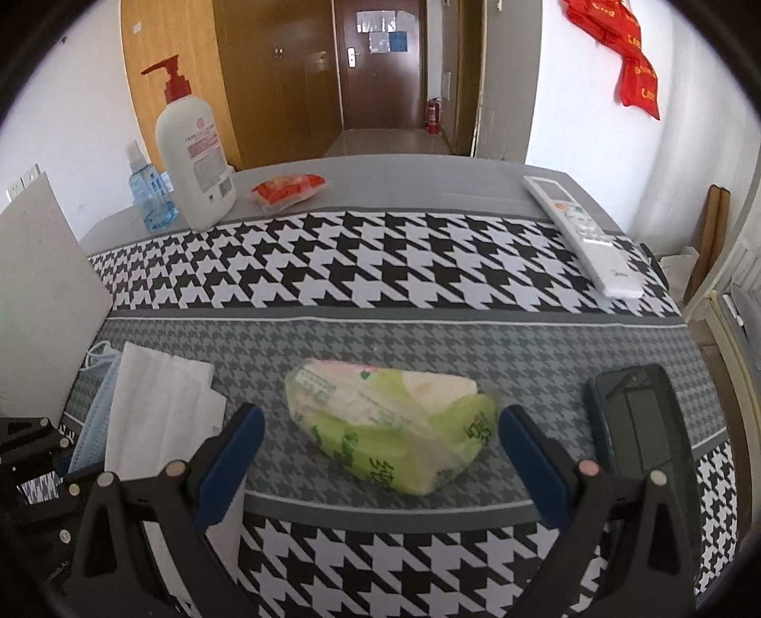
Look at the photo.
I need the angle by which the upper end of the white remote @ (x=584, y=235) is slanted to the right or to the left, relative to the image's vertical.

38° to the left

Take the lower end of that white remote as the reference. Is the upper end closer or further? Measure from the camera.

further

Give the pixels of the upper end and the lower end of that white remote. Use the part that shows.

(x=528, y=172) and (x=631, y=305)

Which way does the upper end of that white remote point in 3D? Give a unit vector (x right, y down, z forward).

(0.00, -0.75, 0.66)

